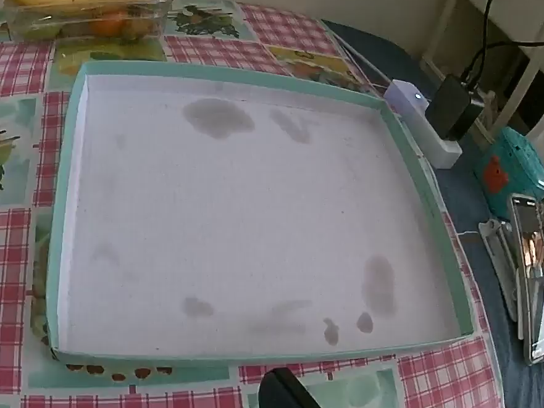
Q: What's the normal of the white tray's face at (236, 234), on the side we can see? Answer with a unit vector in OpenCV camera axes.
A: [0.35, -0.57, -0.75]
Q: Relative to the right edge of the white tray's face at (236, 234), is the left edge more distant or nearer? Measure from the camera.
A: Nearer
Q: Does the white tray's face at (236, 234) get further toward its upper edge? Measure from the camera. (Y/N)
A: Y
